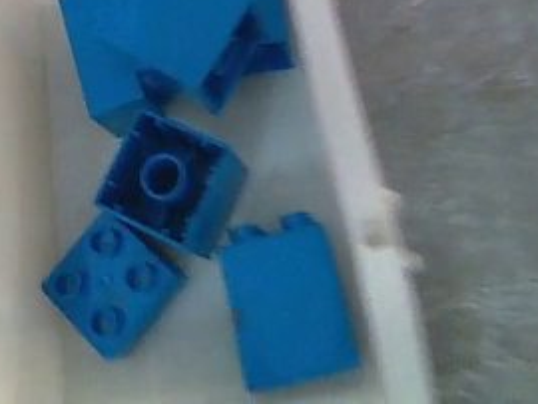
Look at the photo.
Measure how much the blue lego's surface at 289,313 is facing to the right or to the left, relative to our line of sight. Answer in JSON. {"direction": "left", "degrees": 8}
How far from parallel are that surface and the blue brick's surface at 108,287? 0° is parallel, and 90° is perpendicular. 5 deg
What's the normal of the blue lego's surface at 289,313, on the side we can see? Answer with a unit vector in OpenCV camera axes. [-0.15, -0.14, -0.98]
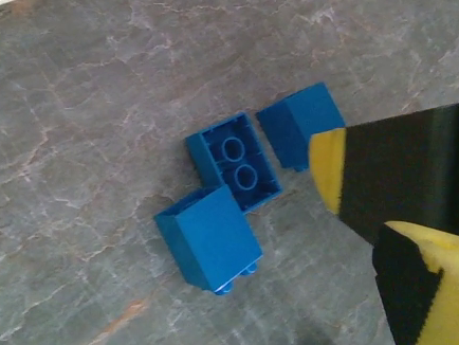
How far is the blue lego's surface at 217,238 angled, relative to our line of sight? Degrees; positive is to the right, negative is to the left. 27
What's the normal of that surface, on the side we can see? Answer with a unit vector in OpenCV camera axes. [0.49, -0.10, -0.87]
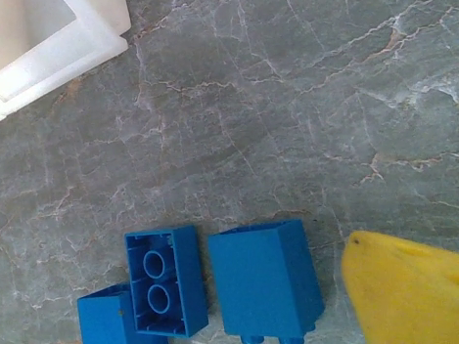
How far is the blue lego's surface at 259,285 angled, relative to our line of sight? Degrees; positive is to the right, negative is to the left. -23
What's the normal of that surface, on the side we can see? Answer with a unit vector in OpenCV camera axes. [-0.44, 0.02, -0.90]
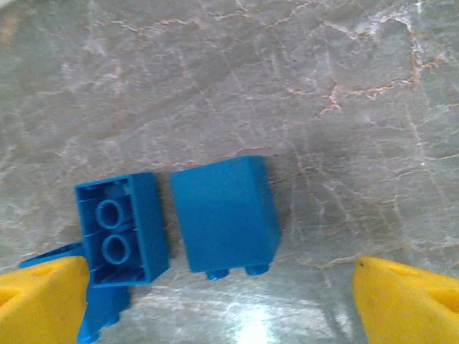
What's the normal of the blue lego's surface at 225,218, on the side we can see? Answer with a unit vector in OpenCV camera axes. [-0.27, 0.05, -0.96]
